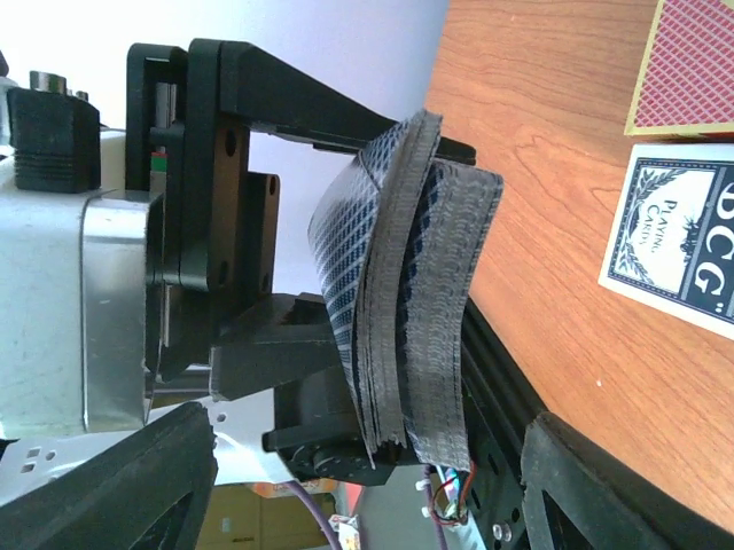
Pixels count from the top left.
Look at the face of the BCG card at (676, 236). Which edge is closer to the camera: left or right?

The right edge.

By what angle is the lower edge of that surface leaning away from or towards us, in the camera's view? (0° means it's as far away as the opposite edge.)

6 deg towards us.

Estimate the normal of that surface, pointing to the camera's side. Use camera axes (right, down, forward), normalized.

(-0.97, -0.04, -0.26)

